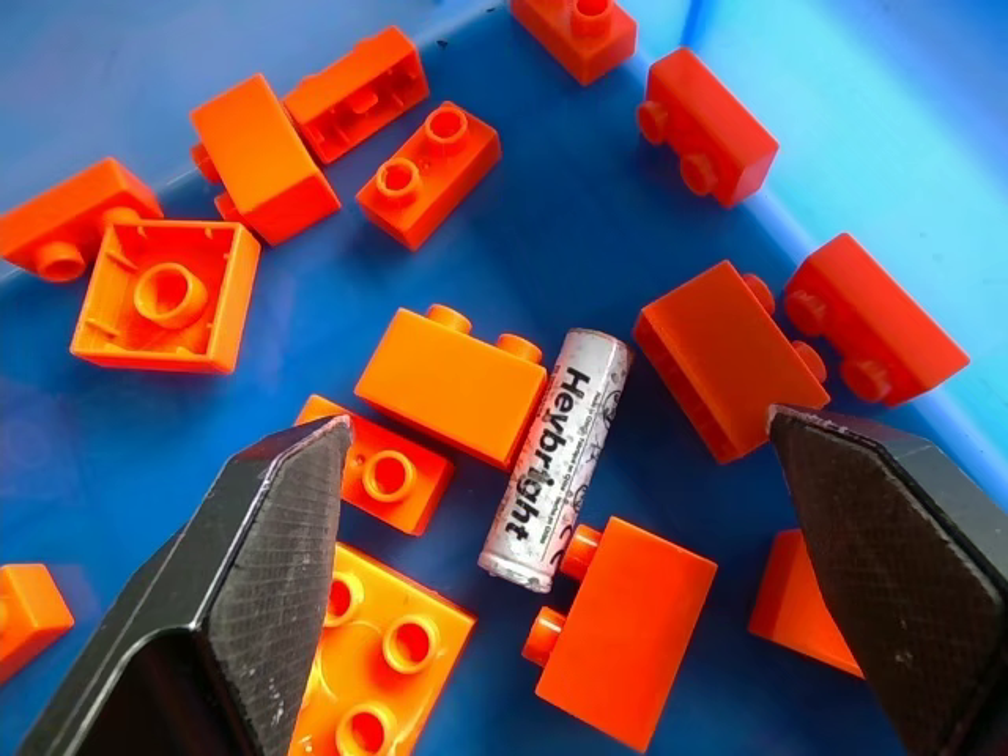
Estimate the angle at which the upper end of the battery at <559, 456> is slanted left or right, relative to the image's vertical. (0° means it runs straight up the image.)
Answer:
21° right
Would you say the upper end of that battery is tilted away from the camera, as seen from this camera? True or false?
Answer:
True
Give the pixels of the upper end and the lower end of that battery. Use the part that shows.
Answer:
<605, 333> and <511, 583>
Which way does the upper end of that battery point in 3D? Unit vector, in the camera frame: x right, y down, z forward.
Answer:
(0.37, -0.90, 0.23)
